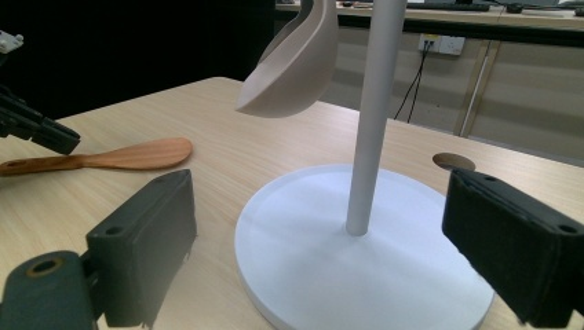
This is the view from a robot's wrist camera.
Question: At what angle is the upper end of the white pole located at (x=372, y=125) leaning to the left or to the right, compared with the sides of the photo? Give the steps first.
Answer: Ends: upper (x=391, y=0); lower (x=355, y=236)
Result: to the right by 9 deg

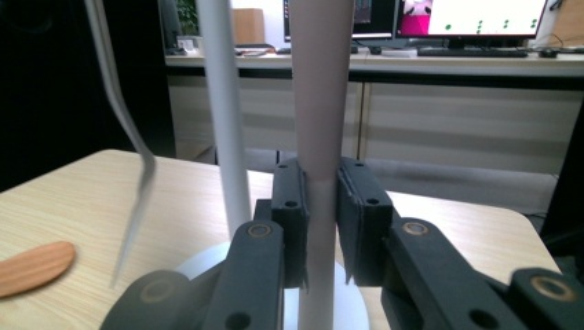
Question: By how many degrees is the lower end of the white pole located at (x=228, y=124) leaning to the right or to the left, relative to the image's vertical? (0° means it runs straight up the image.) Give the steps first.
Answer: Ends: lower (x=240, y=235); upper (x=215, y=0)
Result: to the right by 6 deg

